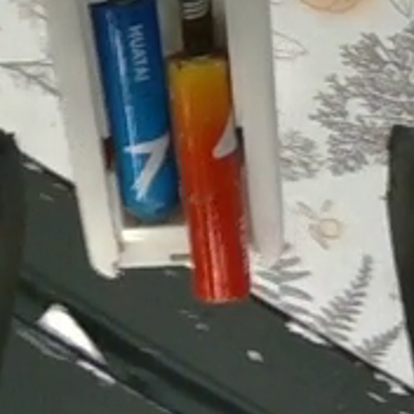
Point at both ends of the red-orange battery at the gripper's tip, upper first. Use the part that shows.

(x=195, y=55) and (x=224, y=302)

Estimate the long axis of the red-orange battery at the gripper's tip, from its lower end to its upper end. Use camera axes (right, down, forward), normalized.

x=-0.11, y=-0.85, z=-0.51

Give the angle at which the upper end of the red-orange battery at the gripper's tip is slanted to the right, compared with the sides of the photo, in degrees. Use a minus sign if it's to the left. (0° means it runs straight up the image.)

-7

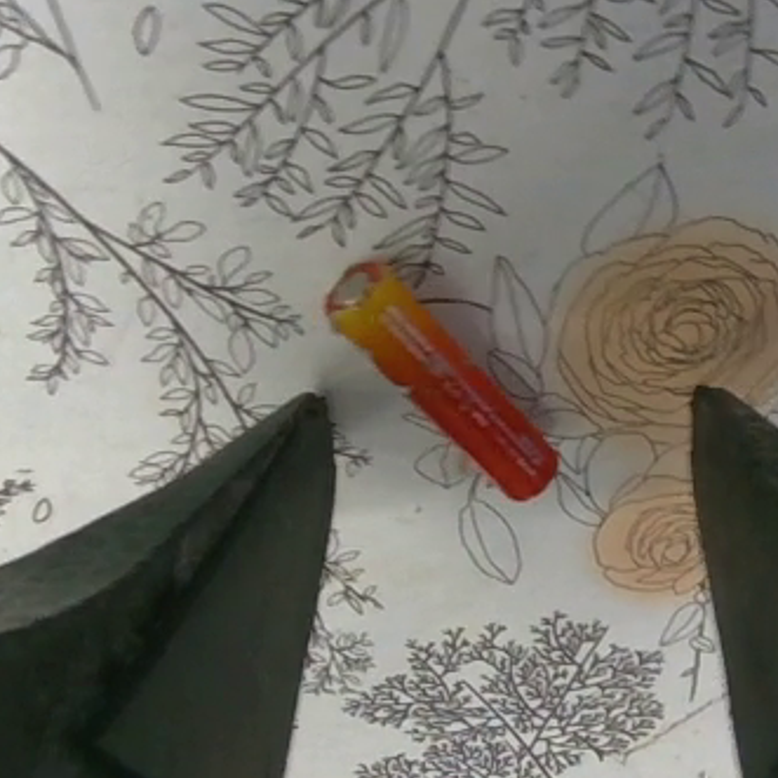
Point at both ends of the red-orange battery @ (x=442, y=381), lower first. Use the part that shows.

(x=544, y=487) and (x=341, y=275)

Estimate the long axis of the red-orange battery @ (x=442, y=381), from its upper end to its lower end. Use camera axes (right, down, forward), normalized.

x=0.64, y=0.65, z=0.40

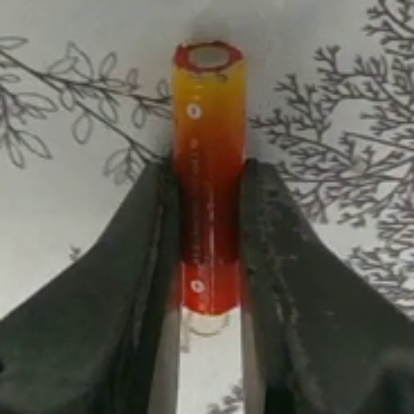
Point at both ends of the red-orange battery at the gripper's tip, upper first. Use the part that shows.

(x=210, y=41) and (x=209, y=316)

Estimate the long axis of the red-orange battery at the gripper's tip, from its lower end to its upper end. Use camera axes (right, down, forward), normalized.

x=0.00, y=-0.81, z=-0.59

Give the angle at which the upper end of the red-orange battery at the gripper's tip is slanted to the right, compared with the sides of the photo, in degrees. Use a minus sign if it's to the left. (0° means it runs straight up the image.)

0

